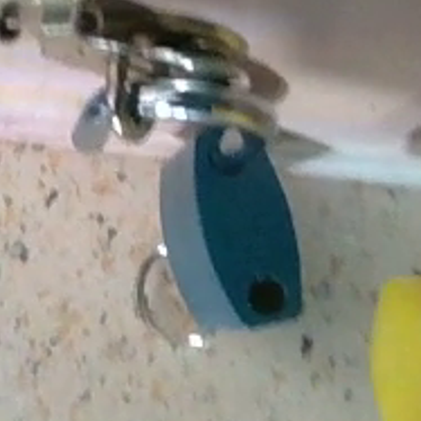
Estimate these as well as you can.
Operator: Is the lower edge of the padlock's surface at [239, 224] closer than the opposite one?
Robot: Yes.
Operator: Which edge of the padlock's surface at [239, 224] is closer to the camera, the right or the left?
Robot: Left.
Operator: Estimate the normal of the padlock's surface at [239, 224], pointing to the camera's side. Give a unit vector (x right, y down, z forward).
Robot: [0.54, -0.17, -0.82]
